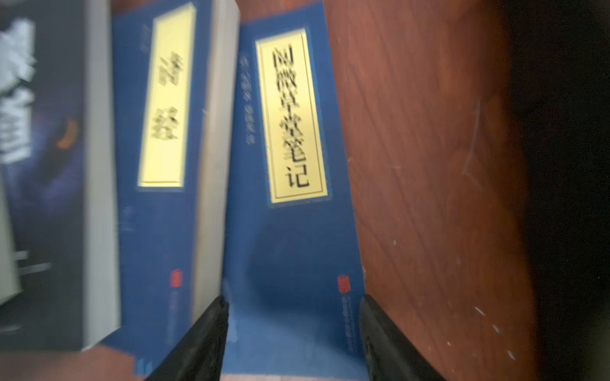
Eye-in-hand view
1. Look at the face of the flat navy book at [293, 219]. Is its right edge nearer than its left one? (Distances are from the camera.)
yes
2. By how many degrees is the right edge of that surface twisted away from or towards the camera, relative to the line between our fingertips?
towards the camera by 7 deg
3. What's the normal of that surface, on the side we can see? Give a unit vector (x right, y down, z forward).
x=-0.10, y=-0.08, z=-0.99
